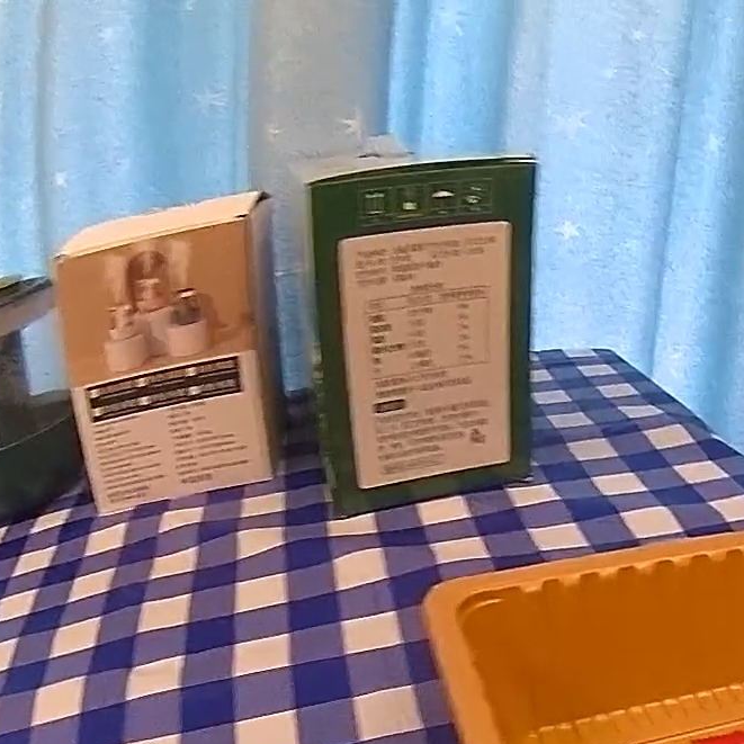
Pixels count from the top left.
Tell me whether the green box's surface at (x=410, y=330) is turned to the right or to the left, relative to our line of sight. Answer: Right.
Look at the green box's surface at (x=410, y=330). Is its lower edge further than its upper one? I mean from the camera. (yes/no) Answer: Yes.
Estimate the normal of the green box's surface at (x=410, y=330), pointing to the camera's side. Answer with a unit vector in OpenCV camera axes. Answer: (0.14, 0.29, -0.95)
